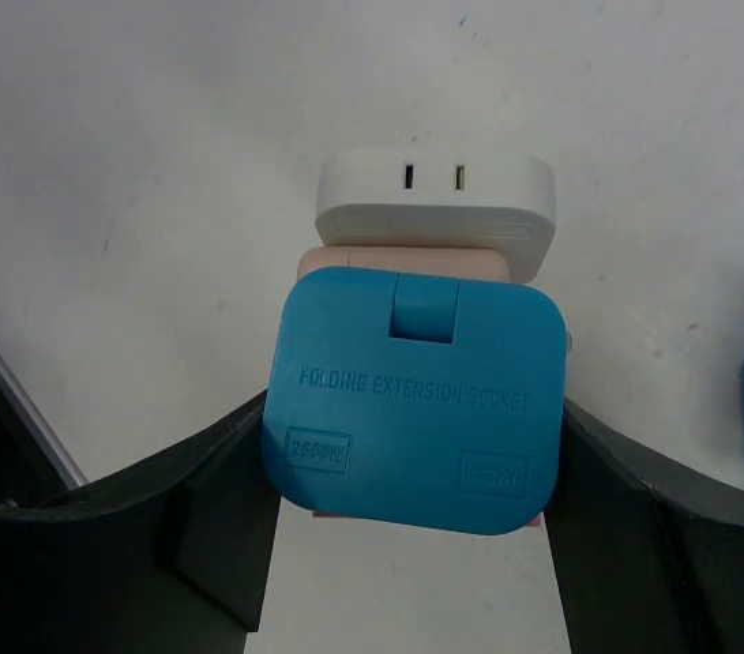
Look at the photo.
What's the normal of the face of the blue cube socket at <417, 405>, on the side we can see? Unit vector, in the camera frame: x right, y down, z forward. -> x=-0.11, y=-0.24, z=-0.96
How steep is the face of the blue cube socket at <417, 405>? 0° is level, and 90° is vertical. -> 19°.
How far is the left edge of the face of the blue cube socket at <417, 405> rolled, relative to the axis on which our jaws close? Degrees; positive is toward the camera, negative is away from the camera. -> -2
